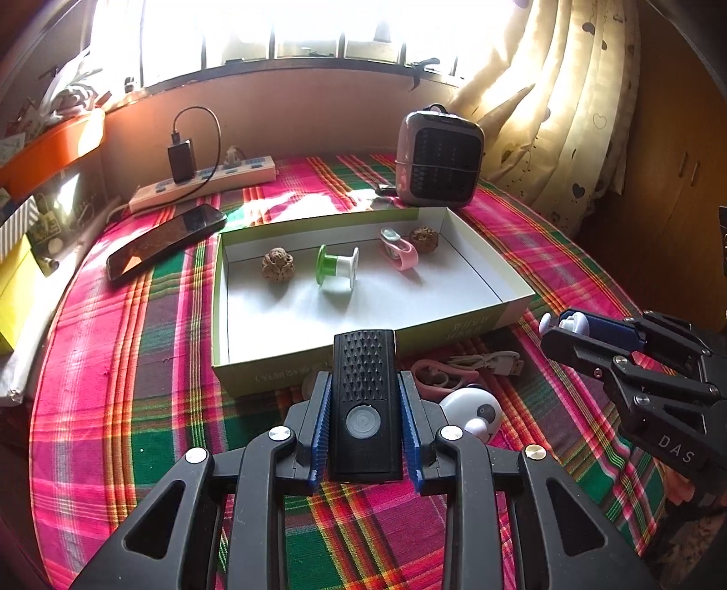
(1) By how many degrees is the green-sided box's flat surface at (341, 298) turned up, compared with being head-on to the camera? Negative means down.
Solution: 44
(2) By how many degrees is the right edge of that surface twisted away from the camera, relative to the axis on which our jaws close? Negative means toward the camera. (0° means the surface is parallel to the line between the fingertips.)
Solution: 5
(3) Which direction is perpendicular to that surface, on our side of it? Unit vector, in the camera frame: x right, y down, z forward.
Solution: [0.09, -0.71, -0.70]
